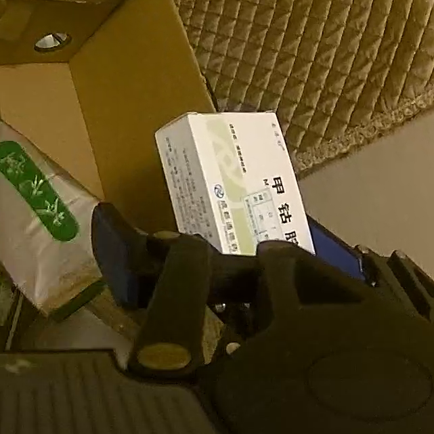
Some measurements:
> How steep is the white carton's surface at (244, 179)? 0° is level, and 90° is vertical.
4 degrees
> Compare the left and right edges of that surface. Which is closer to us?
Left
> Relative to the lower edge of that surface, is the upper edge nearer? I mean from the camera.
No
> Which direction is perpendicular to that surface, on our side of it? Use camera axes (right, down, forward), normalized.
(0.64, -0.22, -0.73)
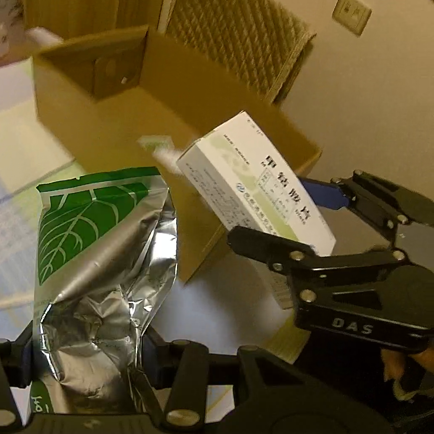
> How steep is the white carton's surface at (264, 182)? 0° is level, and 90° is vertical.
16 degrees
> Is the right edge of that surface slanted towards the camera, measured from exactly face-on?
No
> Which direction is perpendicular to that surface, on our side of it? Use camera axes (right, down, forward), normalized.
(0.58, -0.33, -0.74)
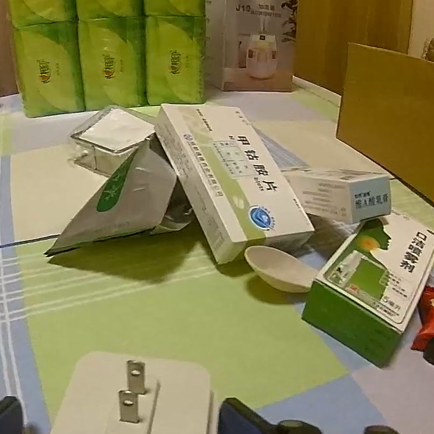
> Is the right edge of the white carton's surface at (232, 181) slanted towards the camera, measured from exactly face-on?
No
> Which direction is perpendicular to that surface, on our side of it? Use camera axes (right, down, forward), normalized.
(0.39, -0.57, -0.72)
